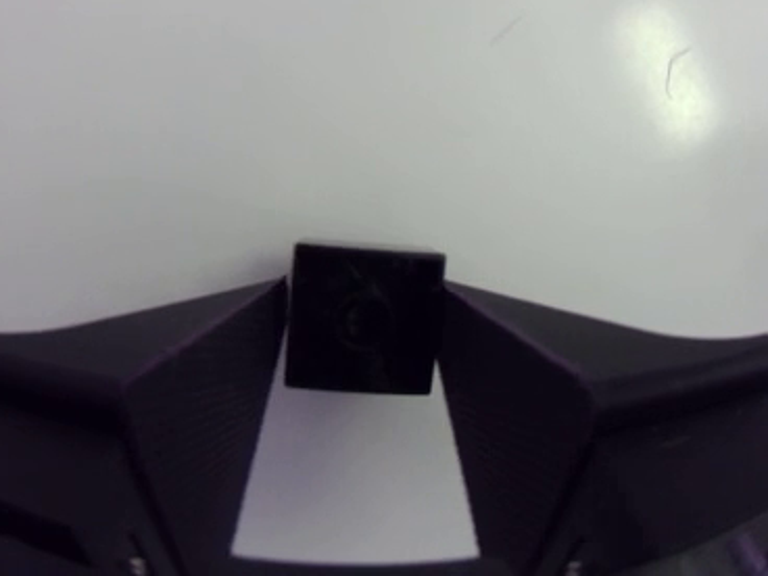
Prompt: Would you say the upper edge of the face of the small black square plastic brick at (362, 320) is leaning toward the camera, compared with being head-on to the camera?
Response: Yes.

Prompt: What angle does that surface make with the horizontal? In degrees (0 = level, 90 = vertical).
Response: 6°.

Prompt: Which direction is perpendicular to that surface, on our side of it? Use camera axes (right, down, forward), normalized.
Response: (0.02, 0.24, -0.97)

